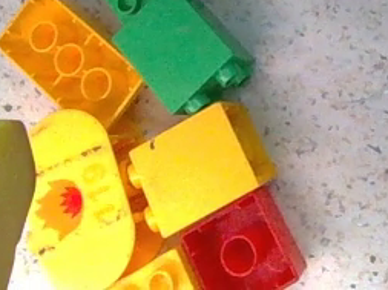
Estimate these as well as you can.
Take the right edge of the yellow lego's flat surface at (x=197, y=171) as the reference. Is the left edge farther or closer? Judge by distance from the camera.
Farther

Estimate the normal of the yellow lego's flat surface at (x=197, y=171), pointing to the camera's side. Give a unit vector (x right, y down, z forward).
[-0.33, 0.04, -0.94]

